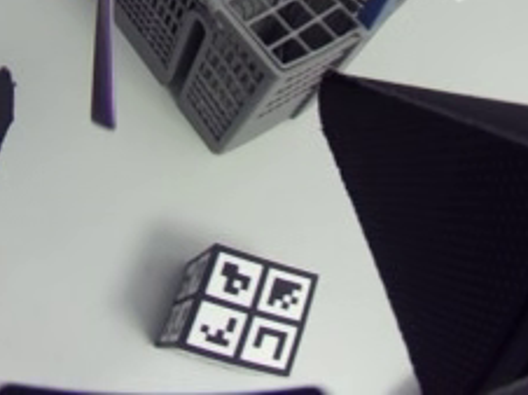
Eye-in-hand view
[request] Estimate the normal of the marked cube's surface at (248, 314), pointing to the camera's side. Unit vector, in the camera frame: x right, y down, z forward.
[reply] (0.33, -0.29, -0.90)
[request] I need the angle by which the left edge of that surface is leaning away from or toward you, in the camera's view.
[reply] Toward me by 18 deg
